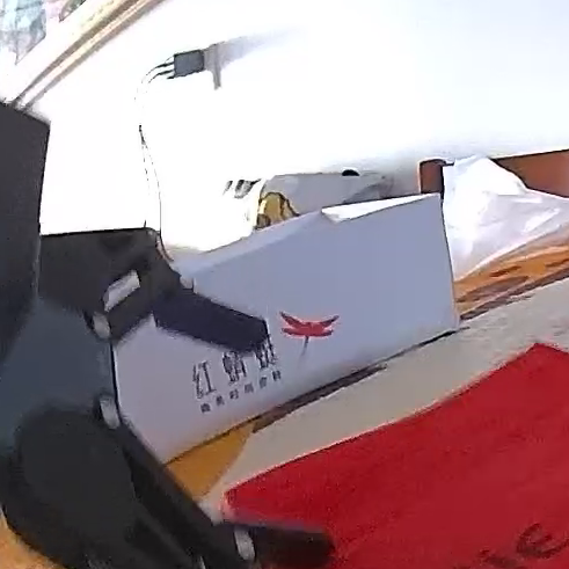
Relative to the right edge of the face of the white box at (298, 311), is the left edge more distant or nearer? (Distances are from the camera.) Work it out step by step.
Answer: Normal (right, down, forward): (0.35, -0.04, -0.94)
Result: nearer
